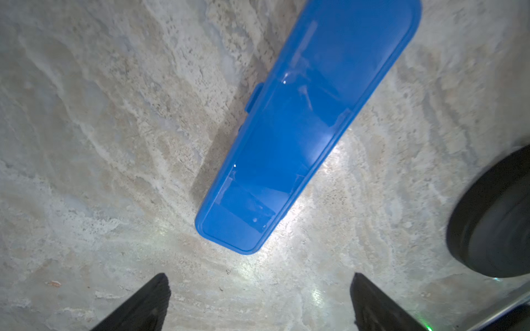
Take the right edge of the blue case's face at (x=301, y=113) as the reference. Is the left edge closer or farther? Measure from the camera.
closer
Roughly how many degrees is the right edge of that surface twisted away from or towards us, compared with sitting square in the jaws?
3 deg away
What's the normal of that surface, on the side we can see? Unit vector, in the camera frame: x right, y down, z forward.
x=0.08, y=0.35, z=-0.94
